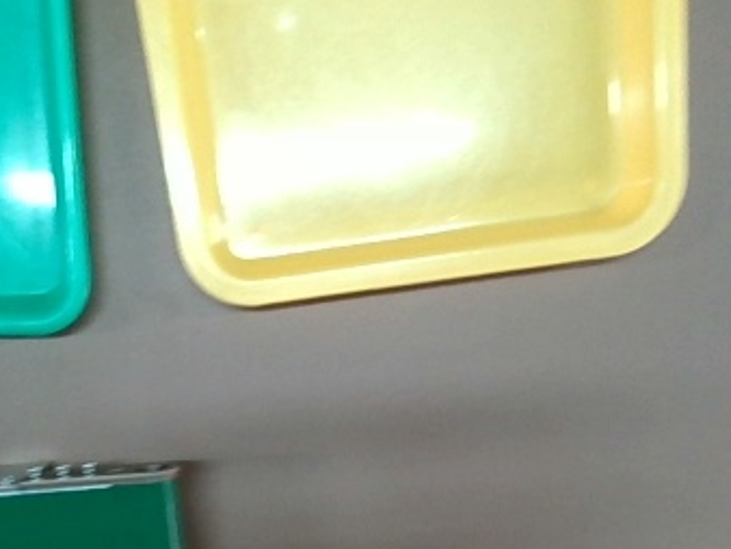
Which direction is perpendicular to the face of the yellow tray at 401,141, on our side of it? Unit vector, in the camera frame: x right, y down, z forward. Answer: x=0.08, y=0.00, z=-1.00
